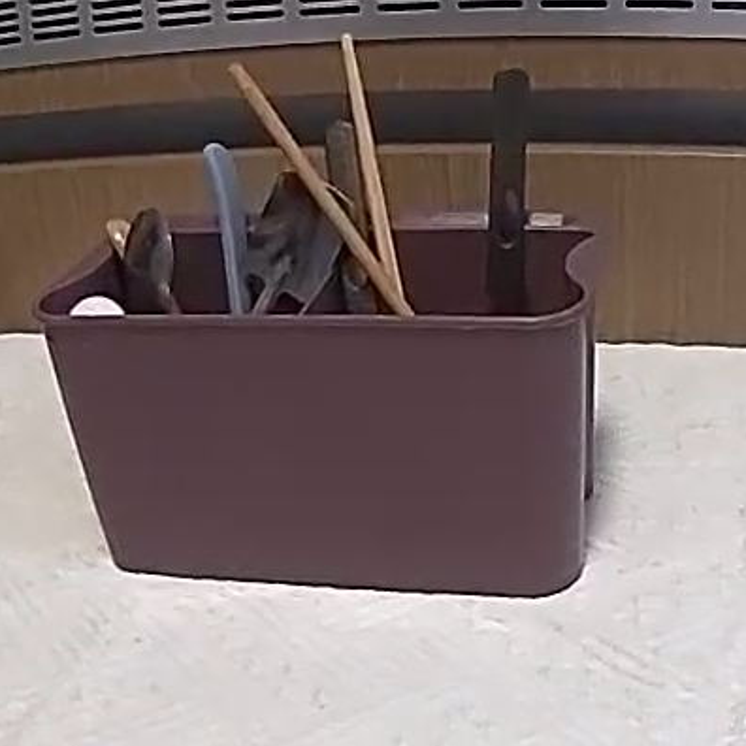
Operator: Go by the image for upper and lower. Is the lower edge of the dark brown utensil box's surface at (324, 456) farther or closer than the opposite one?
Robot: farther
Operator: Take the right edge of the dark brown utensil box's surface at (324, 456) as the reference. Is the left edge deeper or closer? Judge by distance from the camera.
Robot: deeper
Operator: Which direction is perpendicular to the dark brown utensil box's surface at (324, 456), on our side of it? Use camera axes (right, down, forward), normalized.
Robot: x=-0.25, y=0.48, z=-0.84
